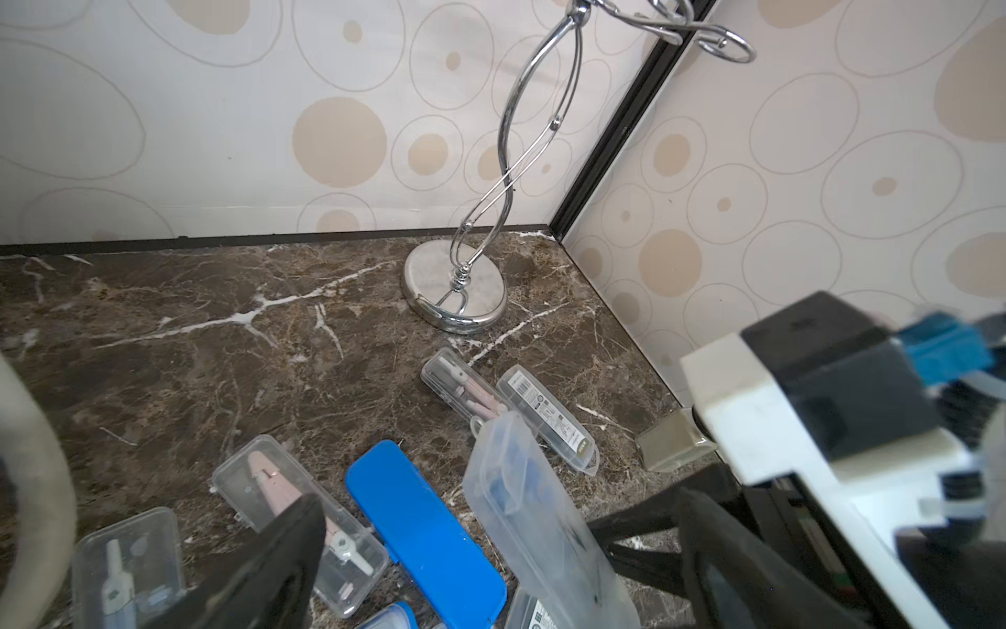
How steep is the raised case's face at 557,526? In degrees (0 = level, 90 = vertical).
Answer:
31 degrees
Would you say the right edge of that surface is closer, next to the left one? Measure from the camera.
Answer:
no
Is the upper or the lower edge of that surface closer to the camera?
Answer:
lower
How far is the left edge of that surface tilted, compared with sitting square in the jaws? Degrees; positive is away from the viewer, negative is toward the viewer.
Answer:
-53
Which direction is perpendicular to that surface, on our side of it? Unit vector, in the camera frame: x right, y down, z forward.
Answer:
x=0.80, y=-0.46, z=-0.38
